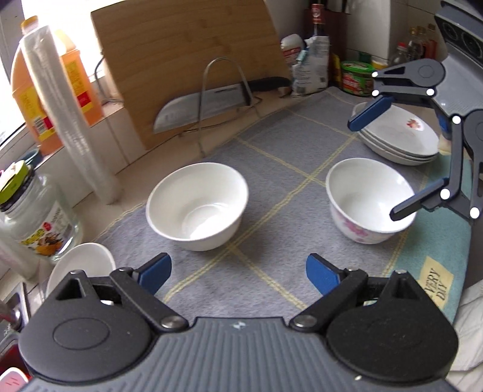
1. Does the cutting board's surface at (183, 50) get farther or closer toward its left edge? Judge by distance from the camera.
closer
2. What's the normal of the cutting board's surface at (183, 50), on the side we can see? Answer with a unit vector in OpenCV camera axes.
x=0.61, y=0.23, z=-0.76
